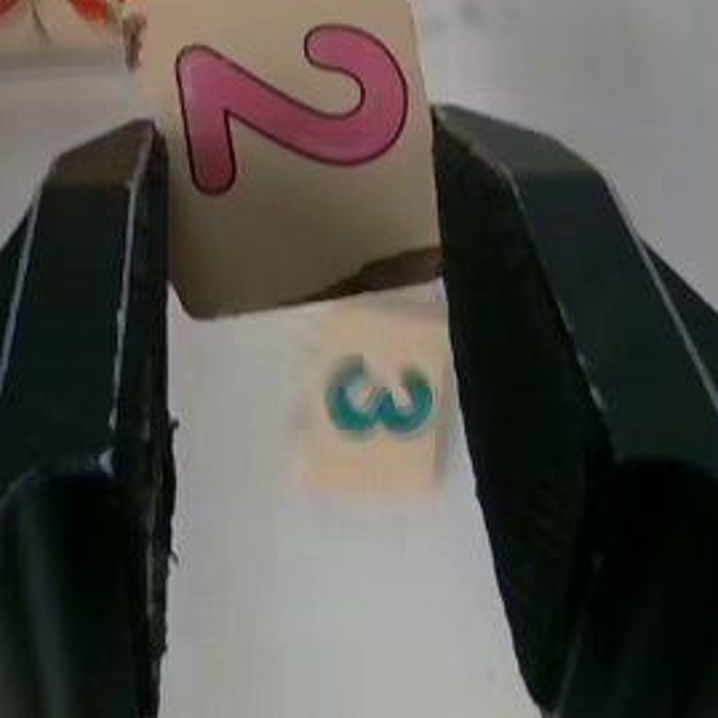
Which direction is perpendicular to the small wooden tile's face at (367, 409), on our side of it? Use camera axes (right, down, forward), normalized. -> x=0.25, y=0.11, z=-0.96
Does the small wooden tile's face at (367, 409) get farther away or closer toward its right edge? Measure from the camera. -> Farther away.
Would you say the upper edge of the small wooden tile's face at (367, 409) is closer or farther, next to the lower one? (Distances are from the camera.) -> Closer.
